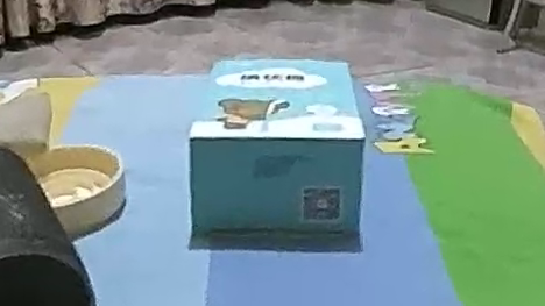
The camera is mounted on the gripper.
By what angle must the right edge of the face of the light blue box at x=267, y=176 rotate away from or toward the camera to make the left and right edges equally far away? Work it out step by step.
Normal (right, down, forward): x=-0.04, y=0.36, z=-0.93
Result: turn it 3° away from the camera

